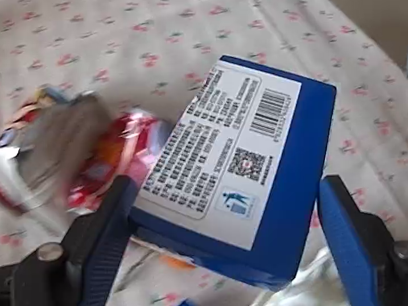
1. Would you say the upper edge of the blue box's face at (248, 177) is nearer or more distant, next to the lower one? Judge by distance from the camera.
more distant
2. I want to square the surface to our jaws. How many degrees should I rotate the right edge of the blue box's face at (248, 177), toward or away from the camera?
turn it 4° toward the camera
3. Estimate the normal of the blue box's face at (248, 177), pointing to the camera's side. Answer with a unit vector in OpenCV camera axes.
(0.04, -0.55, -0.84)
